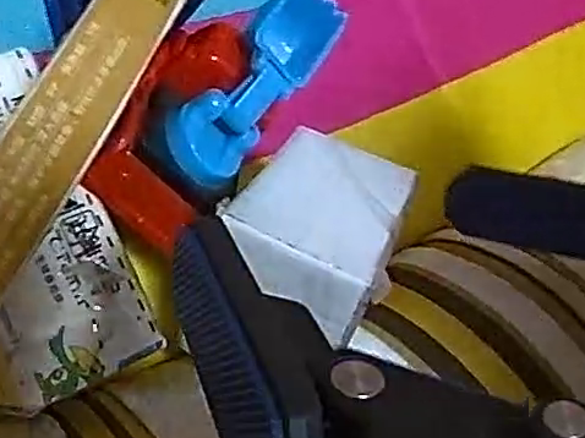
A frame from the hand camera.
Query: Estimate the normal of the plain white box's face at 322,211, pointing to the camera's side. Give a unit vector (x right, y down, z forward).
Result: [0.26, -0.73, -0.63]
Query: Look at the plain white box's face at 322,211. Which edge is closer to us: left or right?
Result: Left.
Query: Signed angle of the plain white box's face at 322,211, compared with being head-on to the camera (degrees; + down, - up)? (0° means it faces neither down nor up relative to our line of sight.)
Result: -50
